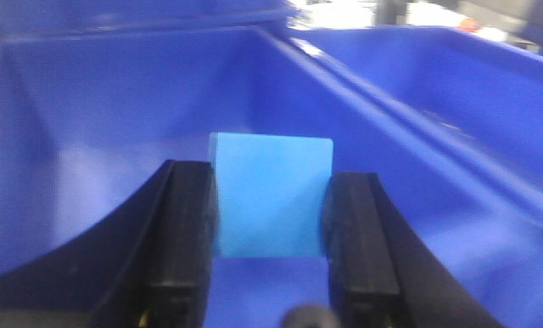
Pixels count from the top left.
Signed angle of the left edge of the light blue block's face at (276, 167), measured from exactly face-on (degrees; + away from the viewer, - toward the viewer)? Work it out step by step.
Normal (right, down, forward): x=0.07, y=0.25, z=-0.97
Result: -5
